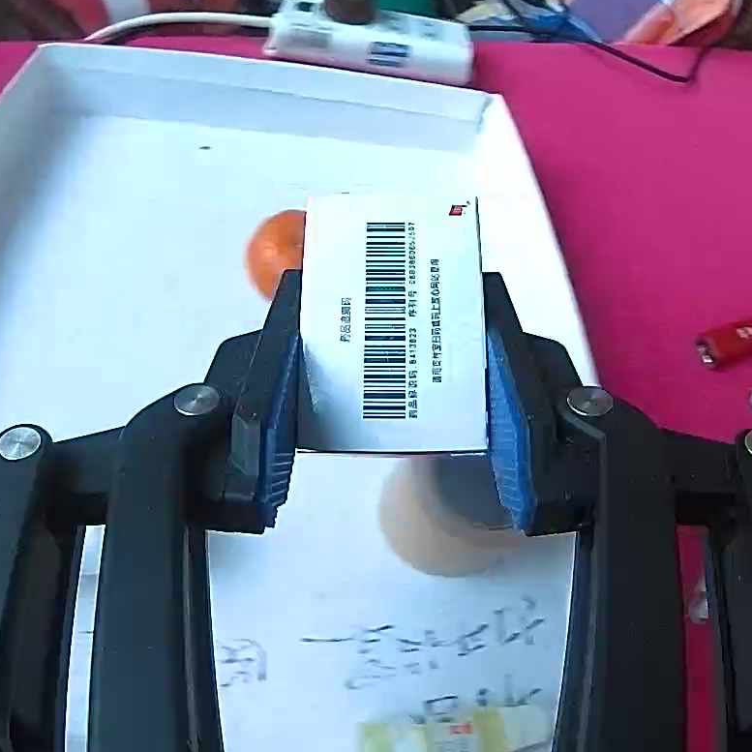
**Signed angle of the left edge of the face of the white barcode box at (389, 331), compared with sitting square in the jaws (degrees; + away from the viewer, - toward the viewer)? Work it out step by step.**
Normal (right, down, forward): [-0.06, -0.10, -0.99]
Line between the fingertips: [1.00, 0.00, -0.01]
Result: 3

